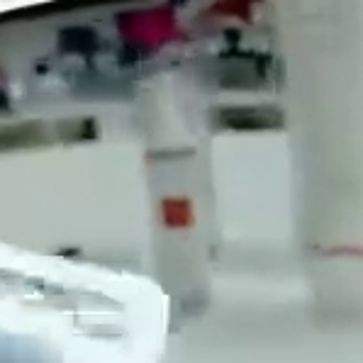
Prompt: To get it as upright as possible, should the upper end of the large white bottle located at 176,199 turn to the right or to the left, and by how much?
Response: Turn it 1 degree to the right.

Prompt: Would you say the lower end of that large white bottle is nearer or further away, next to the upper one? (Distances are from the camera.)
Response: Further away.

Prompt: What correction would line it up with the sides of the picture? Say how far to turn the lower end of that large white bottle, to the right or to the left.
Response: Turn it 7 degrees to the left.

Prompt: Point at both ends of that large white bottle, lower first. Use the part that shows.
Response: 186,319 and 158,79

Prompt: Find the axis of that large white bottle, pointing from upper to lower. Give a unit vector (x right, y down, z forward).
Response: x=0.11, y=0.99, z=0.12

